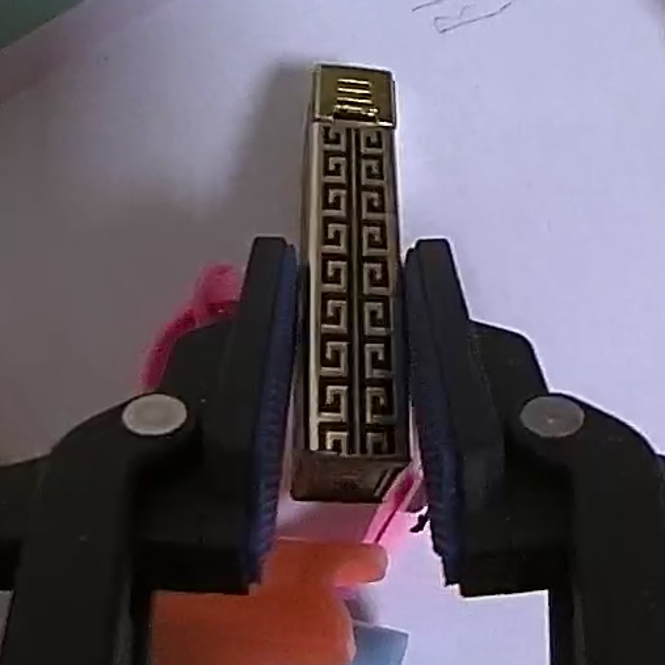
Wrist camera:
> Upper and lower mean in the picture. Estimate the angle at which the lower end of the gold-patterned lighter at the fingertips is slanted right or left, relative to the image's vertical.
0 deg.
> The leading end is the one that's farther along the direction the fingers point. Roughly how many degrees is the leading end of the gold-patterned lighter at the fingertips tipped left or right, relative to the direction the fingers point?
0 deg.
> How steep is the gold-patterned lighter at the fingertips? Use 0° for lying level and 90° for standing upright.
19 deg.
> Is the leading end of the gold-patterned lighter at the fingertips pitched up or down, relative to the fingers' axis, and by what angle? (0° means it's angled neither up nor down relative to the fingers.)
Up by 31 deg.
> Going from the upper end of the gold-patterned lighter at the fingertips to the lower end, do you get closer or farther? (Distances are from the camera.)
Closer.
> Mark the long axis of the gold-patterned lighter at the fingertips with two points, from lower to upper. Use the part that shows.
(x=352, y=504) and (x=348, y=64)
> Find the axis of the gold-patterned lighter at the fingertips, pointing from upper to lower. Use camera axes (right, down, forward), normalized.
(0.00, 0.91, -0.40)
